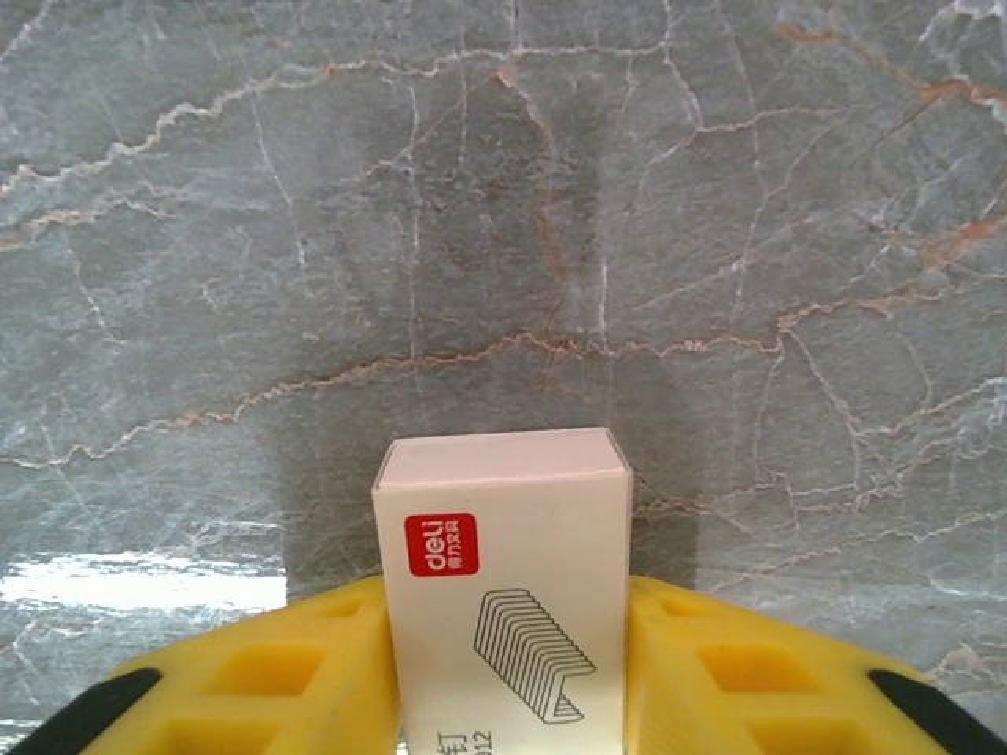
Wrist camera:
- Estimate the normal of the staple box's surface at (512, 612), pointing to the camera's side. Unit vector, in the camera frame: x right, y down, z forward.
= (0.03, 0.25, -0.97)
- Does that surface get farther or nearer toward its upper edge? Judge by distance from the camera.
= nearer
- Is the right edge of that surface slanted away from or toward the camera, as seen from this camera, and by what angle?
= 3° away
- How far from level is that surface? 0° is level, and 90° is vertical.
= 3°
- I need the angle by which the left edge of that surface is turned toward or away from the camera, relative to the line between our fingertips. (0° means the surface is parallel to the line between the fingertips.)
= 2° toward
